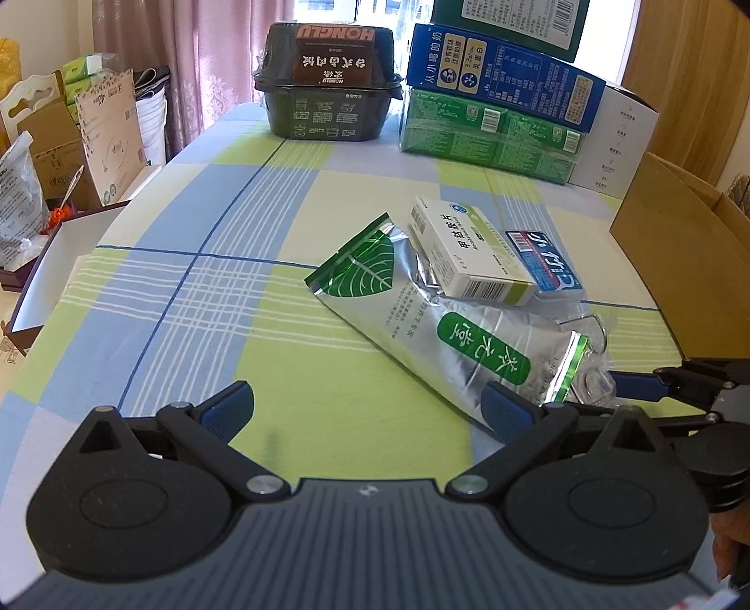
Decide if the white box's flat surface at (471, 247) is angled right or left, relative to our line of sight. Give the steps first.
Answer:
Normal (right, down, forward): (0.23, -0.73, -0.65)
Result: right
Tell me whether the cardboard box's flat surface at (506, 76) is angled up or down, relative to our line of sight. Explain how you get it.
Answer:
Normal (right, down, forward): (-0.06, 0.73, -0.69)
Result: down
